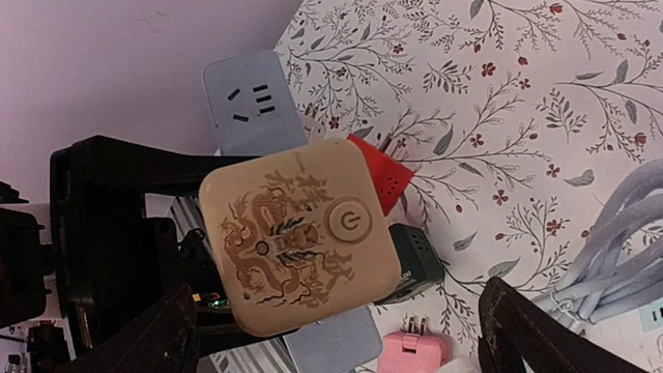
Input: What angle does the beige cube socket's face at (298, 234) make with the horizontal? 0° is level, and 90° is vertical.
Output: 47 deg.
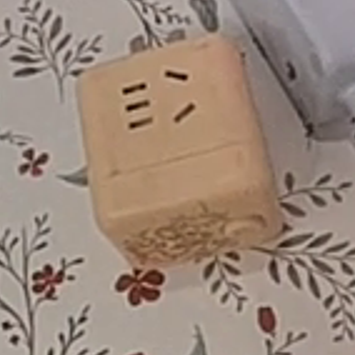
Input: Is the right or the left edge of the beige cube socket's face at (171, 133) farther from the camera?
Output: The left edge.
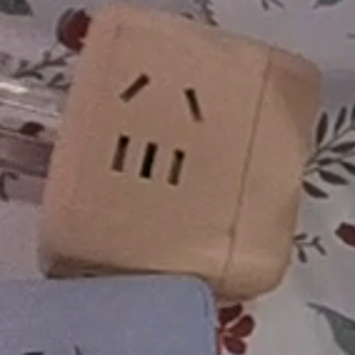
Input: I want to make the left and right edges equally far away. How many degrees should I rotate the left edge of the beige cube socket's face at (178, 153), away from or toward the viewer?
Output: Turn it 9 deg away from the viewer.
